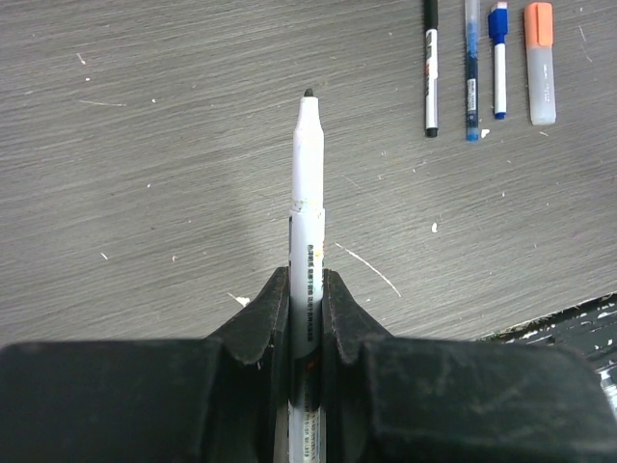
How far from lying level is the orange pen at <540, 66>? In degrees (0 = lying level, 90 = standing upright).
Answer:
3°
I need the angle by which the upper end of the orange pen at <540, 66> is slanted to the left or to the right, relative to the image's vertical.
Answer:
3° left
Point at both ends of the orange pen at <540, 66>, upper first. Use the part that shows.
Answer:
<538, 1> and <543, 125>
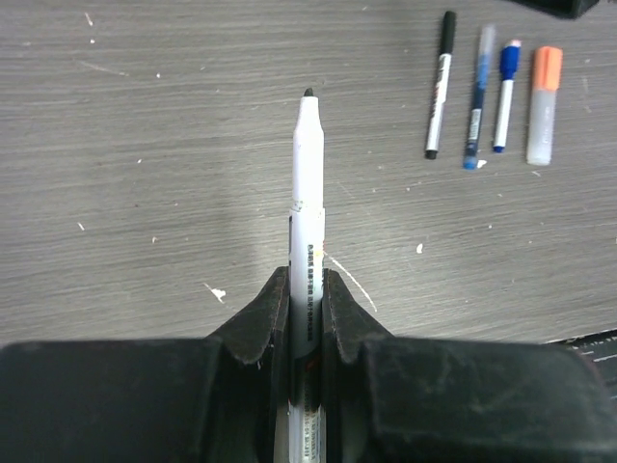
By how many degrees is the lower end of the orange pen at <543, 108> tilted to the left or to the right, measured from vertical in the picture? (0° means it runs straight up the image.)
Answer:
6° left
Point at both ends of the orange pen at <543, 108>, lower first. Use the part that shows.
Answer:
<537, 165> and <549, 45>
